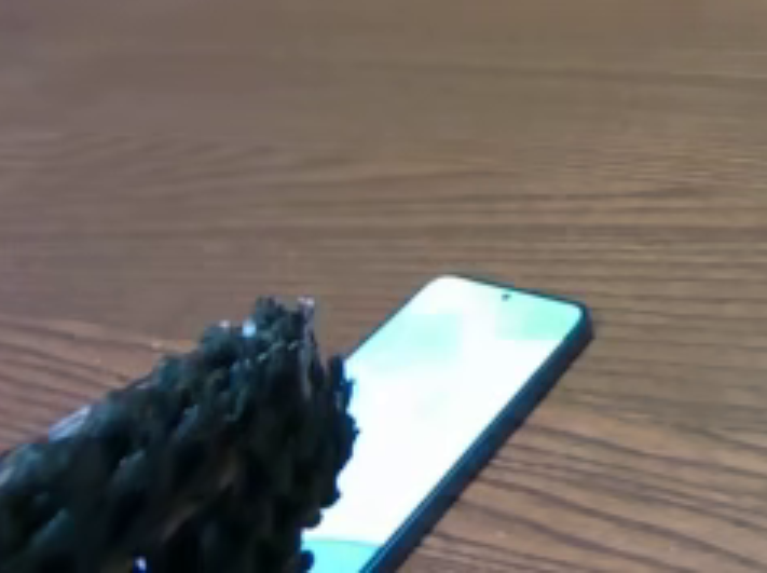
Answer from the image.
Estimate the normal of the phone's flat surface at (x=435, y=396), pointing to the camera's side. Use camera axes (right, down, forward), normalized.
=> x=-0.33, y=-0.77, z=-0.55
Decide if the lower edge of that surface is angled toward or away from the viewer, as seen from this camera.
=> toward
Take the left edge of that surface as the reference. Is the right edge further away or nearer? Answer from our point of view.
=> nearer
